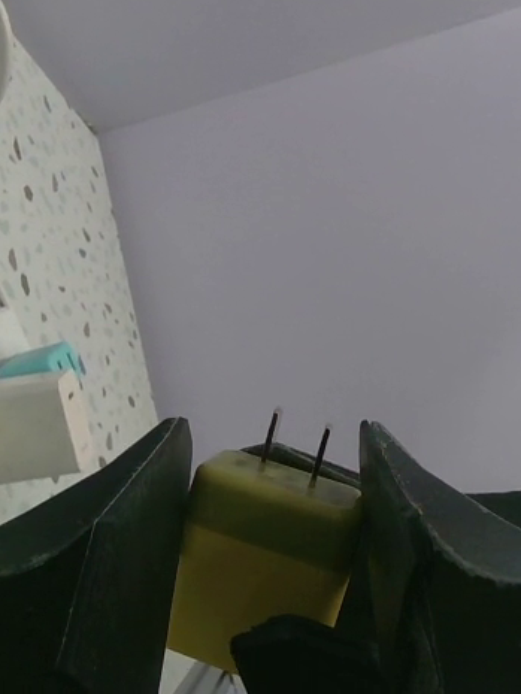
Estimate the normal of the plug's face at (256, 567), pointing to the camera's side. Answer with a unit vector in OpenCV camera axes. x=-0.17, y=0.06, z=-0.98
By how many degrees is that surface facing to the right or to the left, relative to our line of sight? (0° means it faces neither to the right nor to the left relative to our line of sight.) 11 deg to the left
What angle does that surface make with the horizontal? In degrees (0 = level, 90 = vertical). 85 deg
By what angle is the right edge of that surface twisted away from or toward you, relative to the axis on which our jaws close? 6 deg toward me
